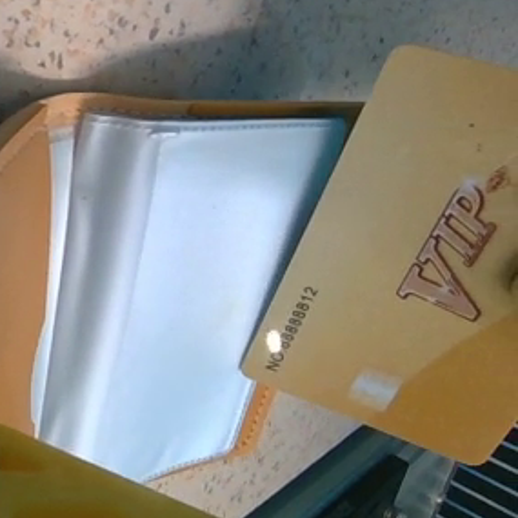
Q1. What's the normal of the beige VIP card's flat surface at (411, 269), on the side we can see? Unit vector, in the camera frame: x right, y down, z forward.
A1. [-0.12, 0.43, -0.90]

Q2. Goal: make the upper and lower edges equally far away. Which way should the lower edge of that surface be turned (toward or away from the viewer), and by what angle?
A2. turn it toward the viewer by 26°

